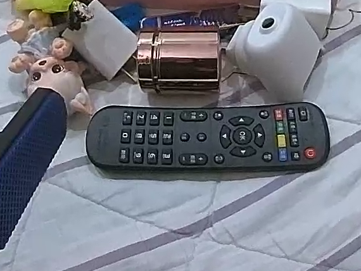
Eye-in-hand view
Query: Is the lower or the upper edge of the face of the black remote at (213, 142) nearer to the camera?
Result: the lower edge
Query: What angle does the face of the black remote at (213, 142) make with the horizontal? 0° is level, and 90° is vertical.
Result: 1°
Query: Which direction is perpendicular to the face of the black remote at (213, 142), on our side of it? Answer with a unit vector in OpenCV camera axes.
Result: x=-0.11, y=-0.36, z=-0.93
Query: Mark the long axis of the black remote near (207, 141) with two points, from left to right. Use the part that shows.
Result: (86, 136) and (329, 136)
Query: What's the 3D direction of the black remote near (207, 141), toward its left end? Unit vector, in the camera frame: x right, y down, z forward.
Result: x=-0.99, y=-0.01, z=0.11
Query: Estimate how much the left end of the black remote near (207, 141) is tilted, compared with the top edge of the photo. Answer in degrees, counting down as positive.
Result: 0
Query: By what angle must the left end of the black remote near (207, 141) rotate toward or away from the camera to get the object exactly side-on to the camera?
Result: turn it 3° toward the camera
